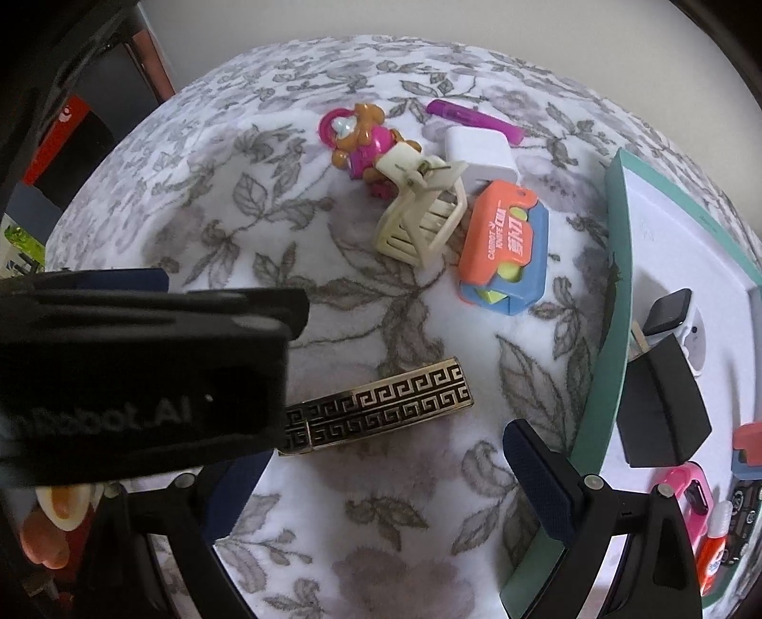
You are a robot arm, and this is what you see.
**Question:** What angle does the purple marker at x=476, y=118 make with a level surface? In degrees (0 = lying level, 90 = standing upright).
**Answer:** 1°

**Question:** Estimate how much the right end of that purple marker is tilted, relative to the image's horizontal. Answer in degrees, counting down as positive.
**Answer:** 18

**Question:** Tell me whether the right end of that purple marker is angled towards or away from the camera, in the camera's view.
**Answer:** Towards the camera

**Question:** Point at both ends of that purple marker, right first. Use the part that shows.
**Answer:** x=524, y=136 and x=427, y=105

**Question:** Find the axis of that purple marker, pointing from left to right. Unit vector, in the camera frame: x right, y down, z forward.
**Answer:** (0.82, 0.47, -0.32)

